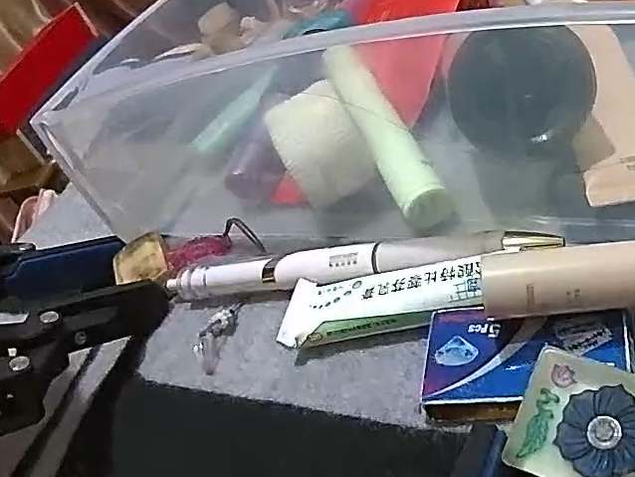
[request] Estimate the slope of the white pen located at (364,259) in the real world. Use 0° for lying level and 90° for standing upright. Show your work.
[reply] Ends: right (563,233); left (167,289)
Axis, left to right (right, down, forward): (0.83, -0.13, -0.54)
Up: (-0.45, -0.68, -0.58)
Result: 1 degree
